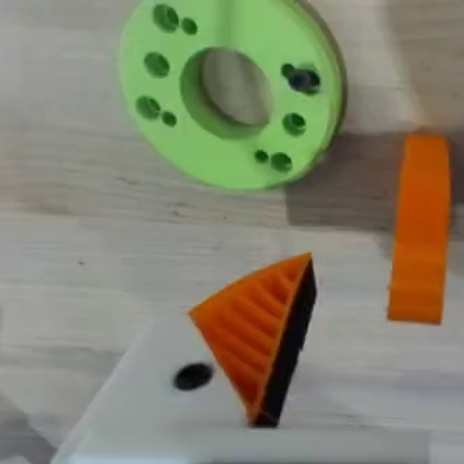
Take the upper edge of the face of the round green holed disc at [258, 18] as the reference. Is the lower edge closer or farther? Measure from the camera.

farther

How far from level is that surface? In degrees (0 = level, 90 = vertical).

0 deg

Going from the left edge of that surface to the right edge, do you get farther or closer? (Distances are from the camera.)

closer

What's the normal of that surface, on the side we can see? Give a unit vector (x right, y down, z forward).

(-0.31, 0.49, -0.81)

